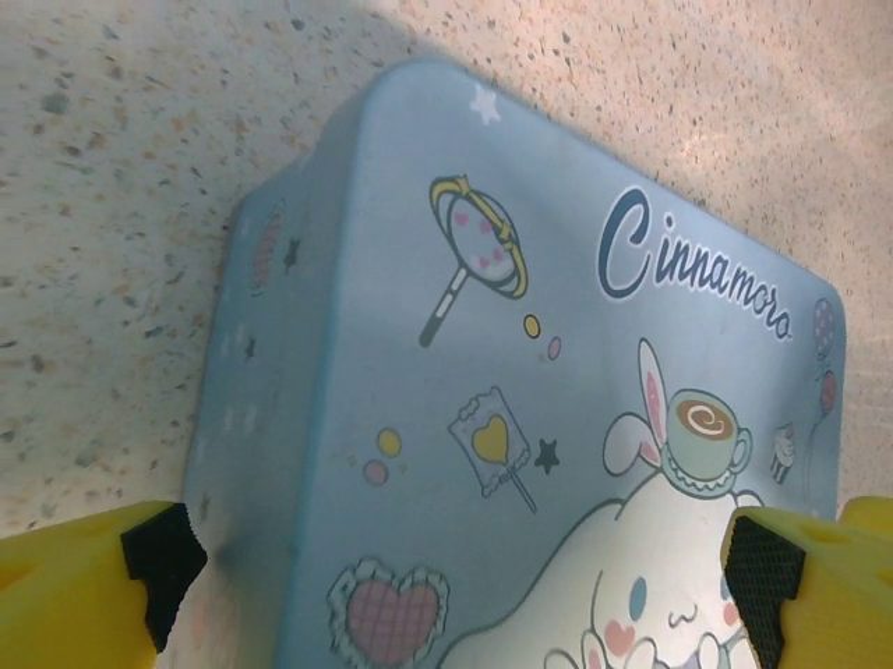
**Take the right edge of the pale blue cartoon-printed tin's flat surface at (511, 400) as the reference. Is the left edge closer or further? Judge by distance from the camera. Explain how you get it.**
Normal (right, down, forward): x=0.59, y=0.00, z=-0.81
Result: closer

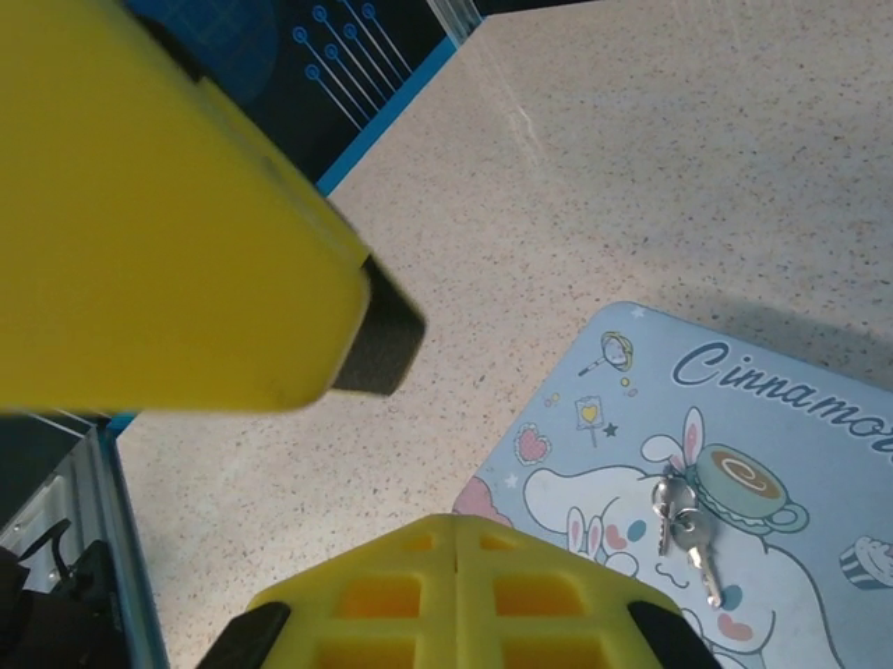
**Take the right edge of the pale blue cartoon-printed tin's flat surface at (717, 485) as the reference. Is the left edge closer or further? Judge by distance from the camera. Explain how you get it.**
Normal (right, down, forward): x=-0.54, y=-0.53, z=-0.65
Result: further

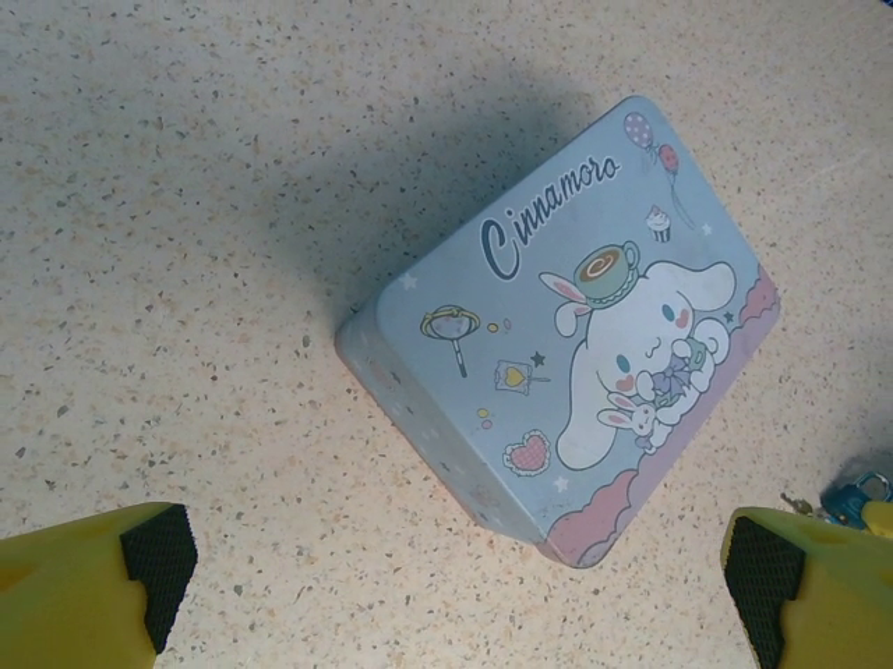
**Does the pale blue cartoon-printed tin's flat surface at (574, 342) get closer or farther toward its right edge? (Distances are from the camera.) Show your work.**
Normal (right, down, forward): x=0.39, y=-0.15, z=-0.91
Result: farther

